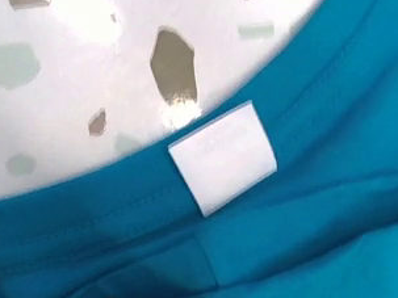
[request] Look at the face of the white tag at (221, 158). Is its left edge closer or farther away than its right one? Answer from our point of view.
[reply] Closer.
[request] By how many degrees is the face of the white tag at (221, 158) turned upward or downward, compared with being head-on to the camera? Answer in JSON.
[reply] {"direction": "down", "degrees": 15}
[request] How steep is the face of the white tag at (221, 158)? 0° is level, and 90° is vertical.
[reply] 10°.
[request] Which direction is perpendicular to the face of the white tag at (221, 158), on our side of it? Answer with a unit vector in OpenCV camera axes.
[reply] (0.21, 0.23, -0.95)
